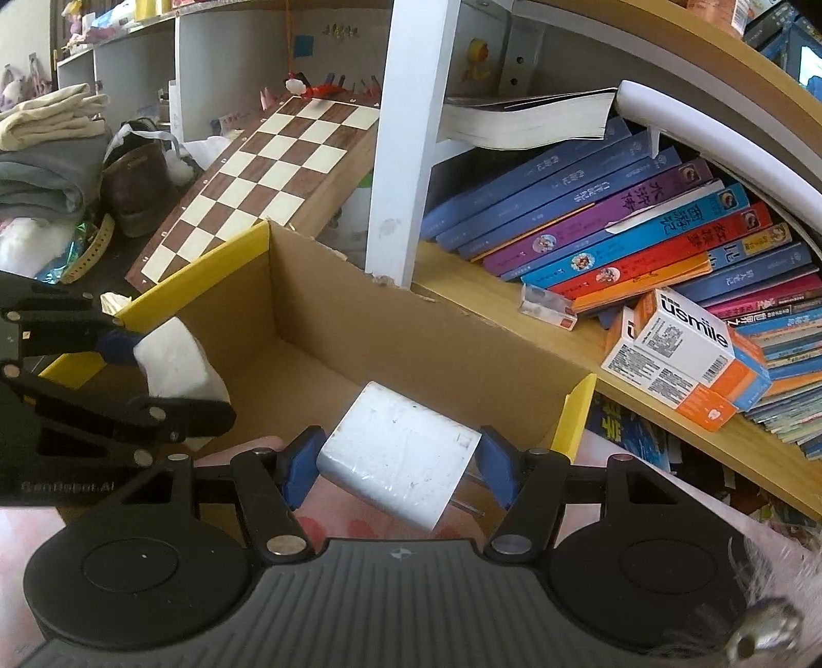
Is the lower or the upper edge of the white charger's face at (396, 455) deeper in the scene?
upper
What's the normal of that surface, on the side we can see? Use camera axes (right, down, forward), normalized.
[0.05, -0.62, -0.78]
